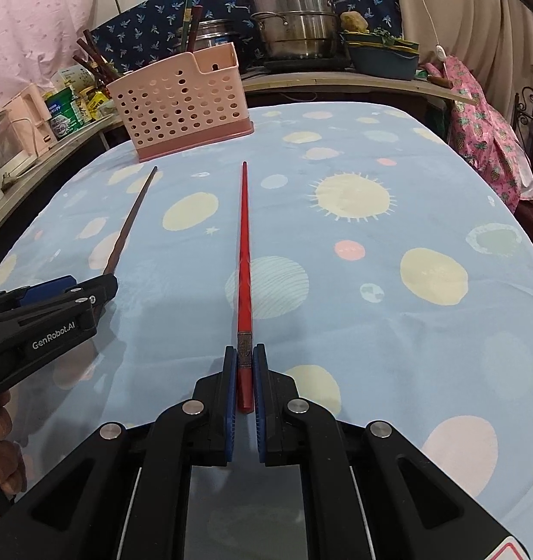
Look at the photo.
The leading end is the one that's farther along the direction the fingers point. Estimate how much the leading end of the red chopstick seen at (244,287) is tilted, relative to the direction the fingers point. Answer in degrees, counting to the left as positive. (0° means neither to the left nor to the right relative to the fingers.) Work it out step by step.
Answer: Ends: upper (244,162); lower (245,413)
Axis, lower to upper (right, down, forward): x=-0.05, y=-0.74, z=0.67
Fingers: x=-0.08, y=-0.22, z=0.97
Result: 0
